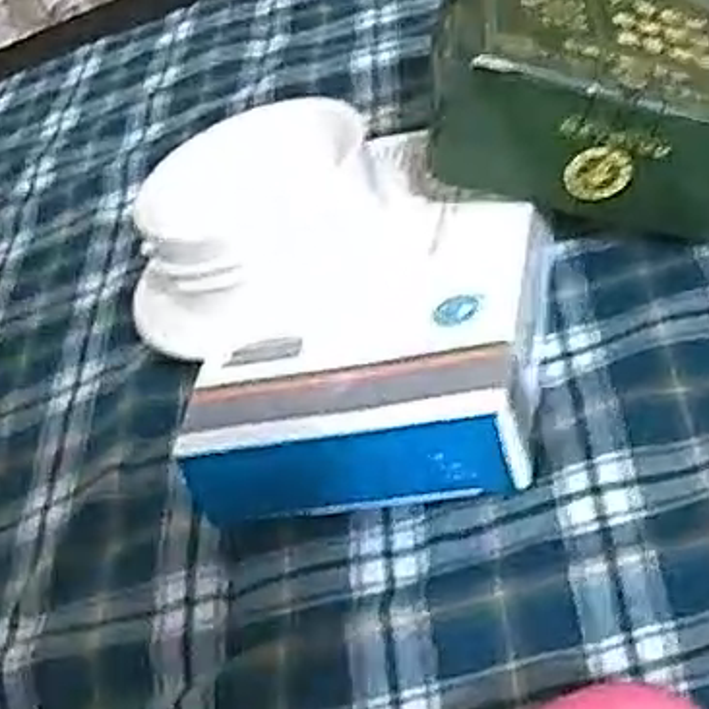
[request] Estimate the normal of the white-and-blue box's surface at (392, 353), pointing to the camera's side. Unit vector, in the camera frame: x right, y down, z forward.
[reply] [-0.31, -0.74, -0.60]
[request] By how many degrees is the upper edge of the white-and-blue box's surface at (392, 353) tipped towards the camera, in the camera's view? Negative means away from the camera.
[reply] -51
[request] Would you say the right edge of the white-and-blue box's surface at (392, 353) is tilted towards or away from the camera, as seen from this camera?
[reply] towards the camera
